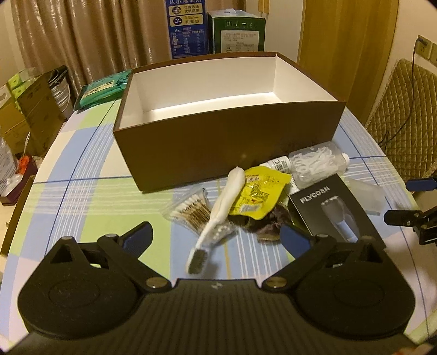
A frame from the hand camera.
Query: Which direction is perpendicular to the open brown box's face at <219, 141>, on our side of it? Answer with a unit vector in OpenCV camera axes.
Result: (0.30, 0.72, -0.63)
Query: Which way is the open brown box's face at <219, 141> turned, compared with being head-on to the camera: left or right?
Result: Right.
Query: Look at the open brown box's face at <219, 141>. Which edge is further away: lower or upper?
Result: Lower.
